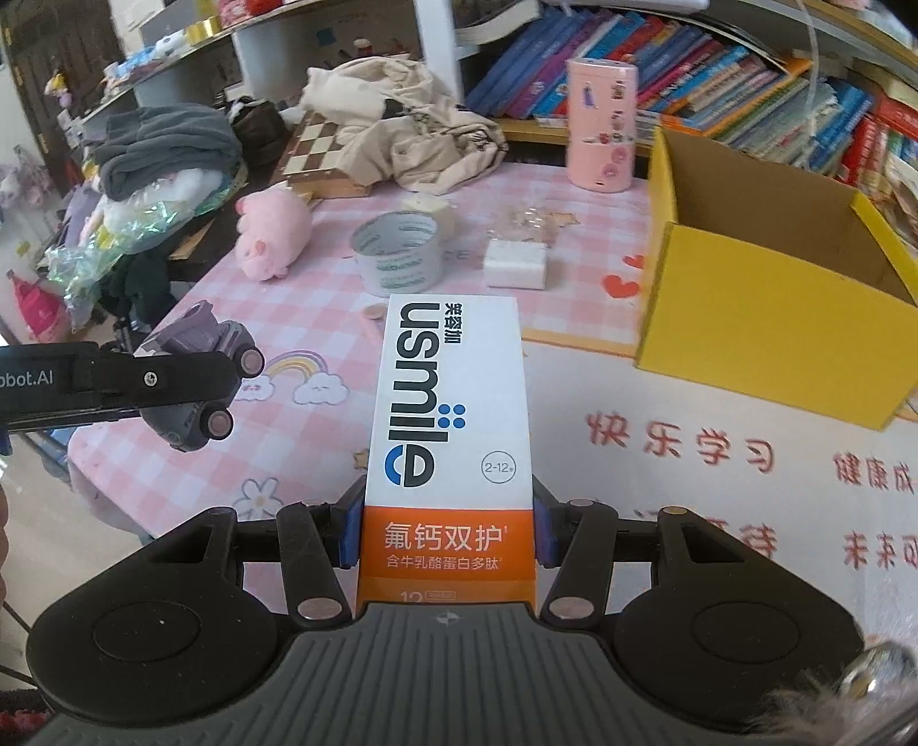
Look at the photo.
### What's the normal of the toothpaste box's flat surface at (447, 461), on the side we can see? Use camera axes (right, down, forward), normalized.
[0.03, -0.55, -0.83]

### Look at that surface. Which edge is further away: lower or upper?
upper

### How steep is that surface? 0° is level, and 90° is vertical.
10°

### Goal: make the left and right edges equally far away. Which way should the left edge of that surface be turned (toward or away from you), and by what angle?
0°

